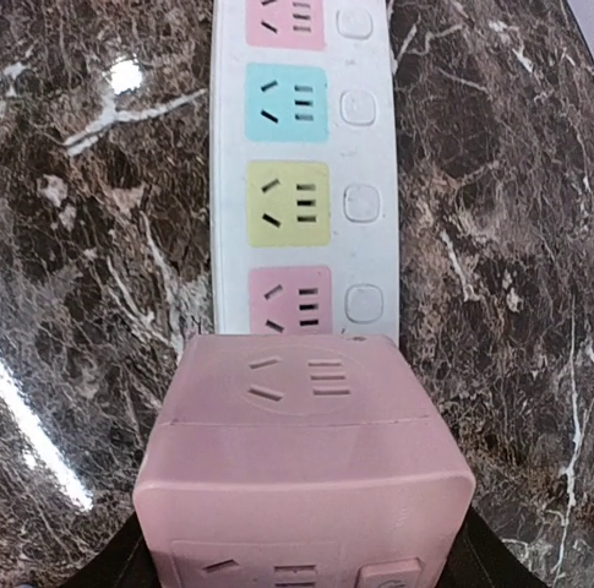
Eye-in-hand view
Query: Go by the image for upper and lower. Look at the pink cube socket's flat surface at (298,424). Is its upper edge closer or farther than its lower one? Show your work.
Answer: Normal (right, down, forward): (0.04, -0.94, -0.33)
Result: farther
